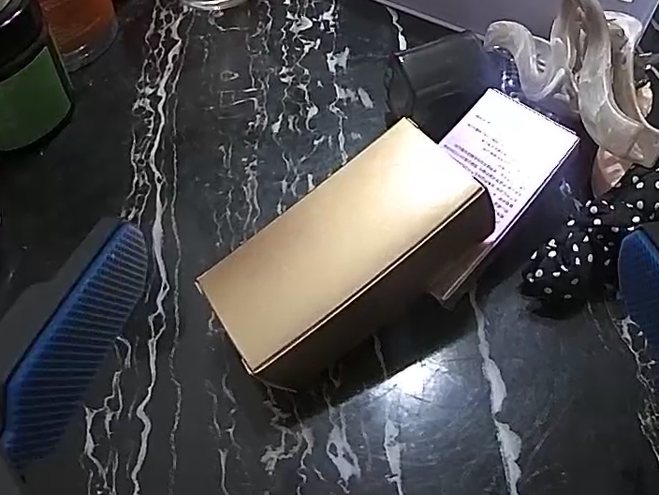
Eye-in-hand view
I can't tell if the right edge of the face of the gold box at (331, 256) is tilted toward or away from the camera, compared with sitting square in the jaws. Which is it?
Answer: Toward the camera.
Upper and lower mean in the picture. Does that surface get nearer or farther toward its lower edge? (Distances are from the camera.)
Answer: Nearer.
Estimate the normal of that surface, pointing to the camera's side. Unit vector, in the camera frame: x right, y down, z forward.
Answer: [-0.29, -0.37, -0.88]
